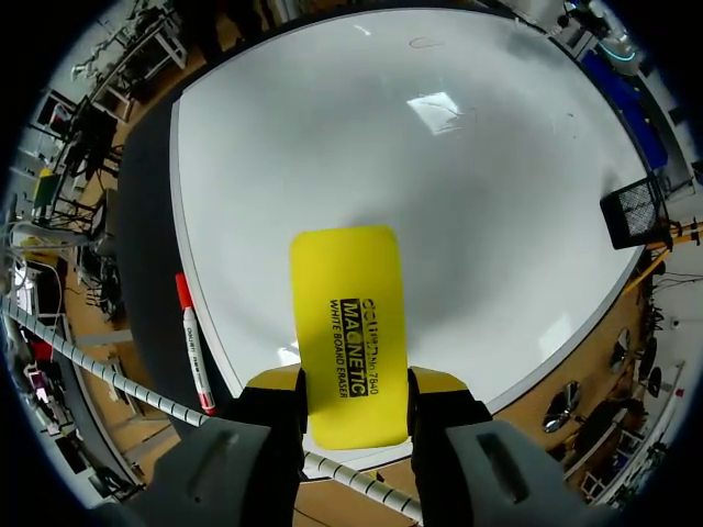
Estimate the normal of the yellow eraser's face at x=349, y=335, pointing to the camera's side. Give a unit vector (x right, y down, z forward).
(-0.01, -0.14, -0.99)
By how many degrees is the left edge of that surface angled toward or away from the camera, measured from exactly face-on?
Away by 1 degree.
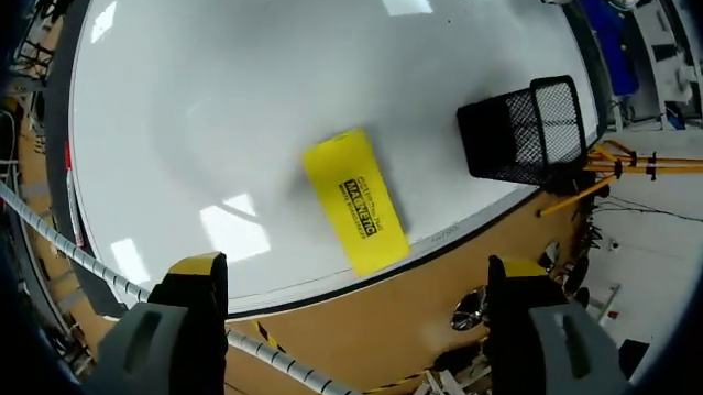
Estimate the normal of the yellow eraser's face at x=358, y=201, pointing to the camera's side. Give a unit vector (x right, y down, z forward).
(0.11, 0.20, -0.97)
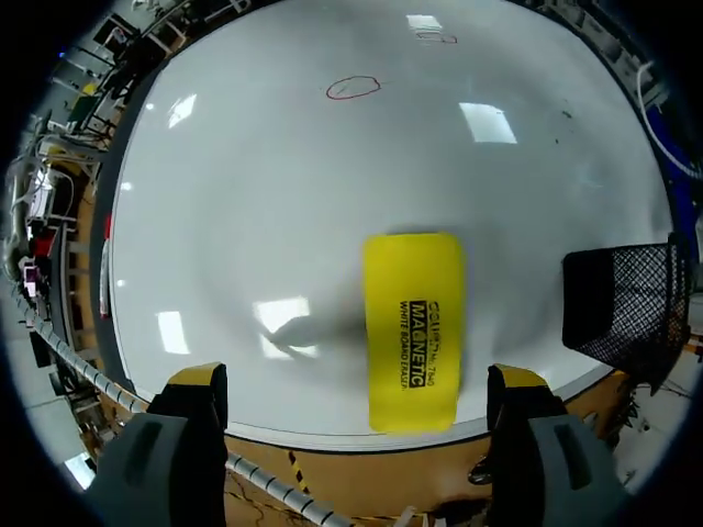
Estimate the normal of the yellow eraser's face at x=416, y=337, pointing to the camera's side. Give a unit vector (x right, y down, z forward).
(-0.16, -0.06, -0.98)
